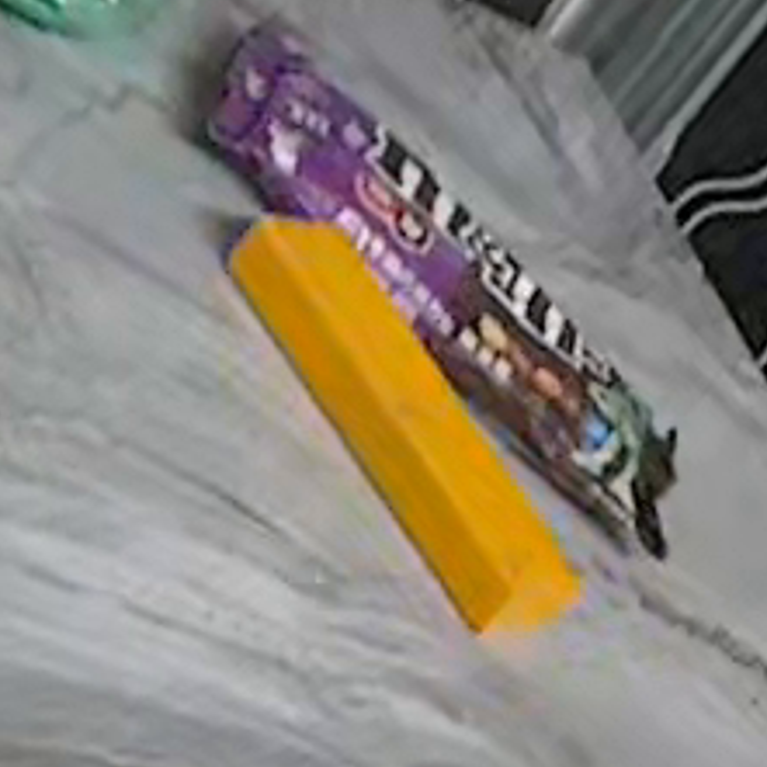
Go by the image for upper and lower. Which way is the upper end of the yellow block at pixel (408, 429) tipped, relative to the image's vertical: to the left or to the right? Left.
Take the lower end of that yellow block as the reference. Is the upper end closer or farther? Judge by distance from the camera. Farther.
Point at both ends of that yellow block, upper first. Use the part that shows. (265, 217) and (539, 625)
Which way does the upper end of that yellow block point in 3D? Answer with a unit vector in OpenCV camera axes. x=-0.55, y=-0.75, z=0.35
